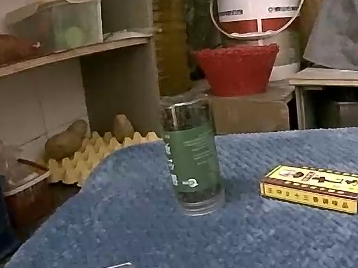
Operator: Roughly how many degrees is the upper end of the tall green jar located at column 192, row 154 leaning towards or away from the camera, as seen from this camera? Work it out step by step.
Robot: Ends: upper column 183, row 95; lower column 203, row 213
Axis, lower to upper (right, down, forward): x=-0.16, y=-0.96, z=-0.23
Result: towards by 17°
